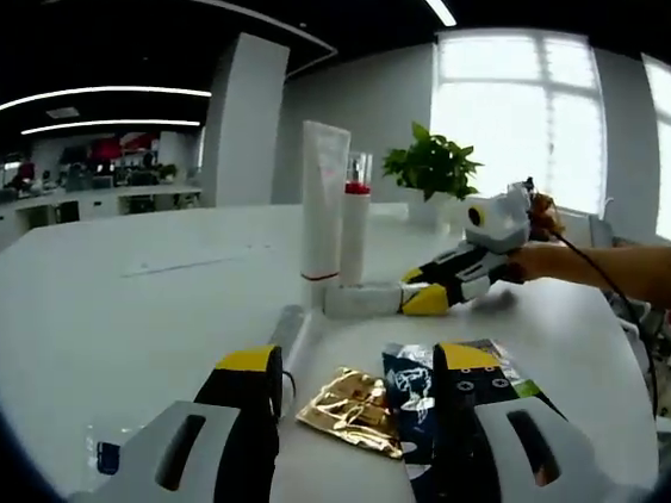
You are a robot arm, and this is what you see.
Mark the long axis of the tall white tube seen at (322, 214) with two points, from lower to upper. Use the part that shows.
(318, 308) and (328, 121)
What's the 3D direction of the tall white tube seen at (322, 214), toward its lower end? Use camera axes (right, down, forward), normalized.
[-0.05, 0.96, 0.29]
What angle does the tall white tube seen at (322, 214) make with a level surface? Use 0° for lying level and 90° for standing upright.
88°
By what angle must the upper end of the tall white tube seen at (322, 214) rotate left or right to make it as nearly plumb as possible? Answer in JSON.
{"turn": "right", "degrees": 2}
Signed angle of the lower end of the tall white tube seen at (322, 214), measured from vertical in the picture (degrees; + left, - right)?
3
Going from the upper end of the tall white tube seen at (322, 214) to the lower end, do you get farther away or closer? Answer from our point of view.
Farther away
